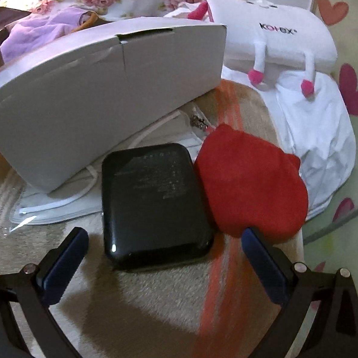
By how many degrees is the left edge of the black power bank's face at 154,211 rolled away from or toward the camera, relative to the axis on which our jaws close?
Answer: 1° toward
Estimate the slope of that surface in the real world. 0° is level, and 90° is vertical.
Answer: 3°
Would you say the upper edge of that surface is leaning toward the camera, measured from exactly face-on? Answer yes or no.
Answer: no
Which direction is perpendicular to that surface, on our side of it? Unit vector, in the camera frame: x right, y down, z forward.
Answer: (0.10, -0.50, -0.86)
